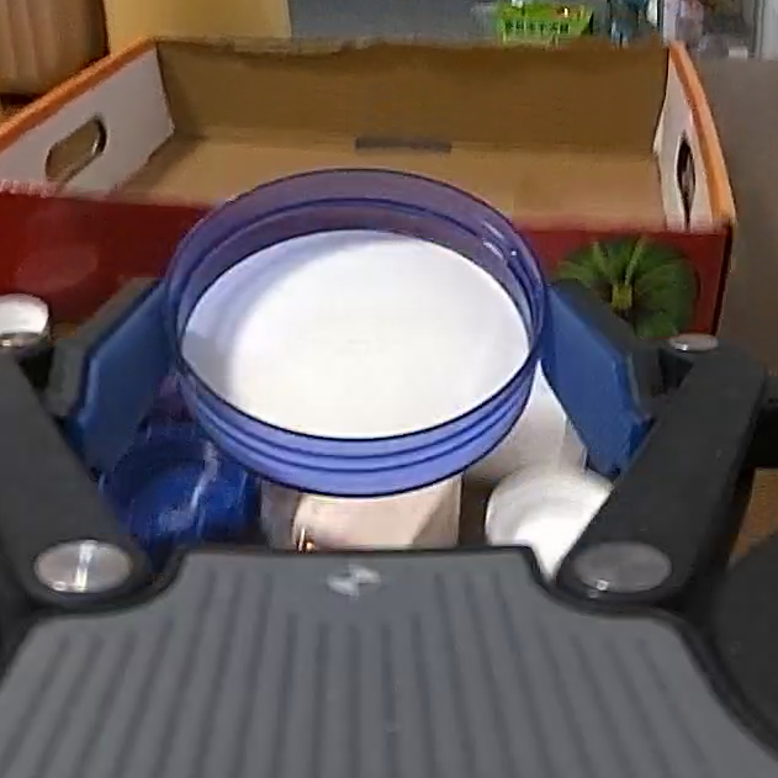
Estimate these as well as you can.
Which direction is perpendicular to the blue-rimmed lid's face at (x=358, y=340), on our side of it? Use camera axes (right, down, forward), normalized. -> [0.03, -0.60, -0.80]
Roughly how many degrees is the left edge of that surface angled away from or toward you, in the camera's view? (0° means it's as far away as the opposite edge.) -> 0°
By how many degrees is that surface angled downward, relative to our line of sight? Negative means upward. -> -40
